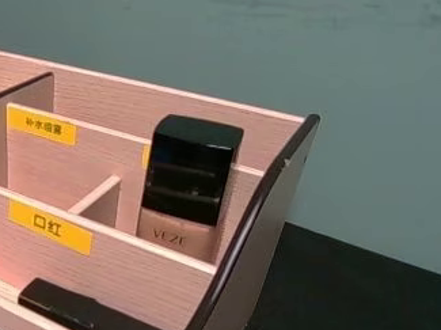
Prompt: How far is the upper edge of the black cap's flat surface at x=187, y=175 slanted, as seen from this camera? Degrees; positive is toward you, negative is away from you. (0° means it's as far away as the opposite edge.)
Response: 25

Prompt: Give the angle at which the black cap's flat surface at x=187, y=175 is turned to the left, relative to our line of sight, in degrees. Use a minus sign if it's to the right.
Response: 12

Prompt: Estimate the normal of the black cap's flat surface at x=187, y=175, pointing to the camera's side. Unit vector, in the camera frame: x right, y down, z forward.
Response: x=-0.14, y=0.41, z=-0.90

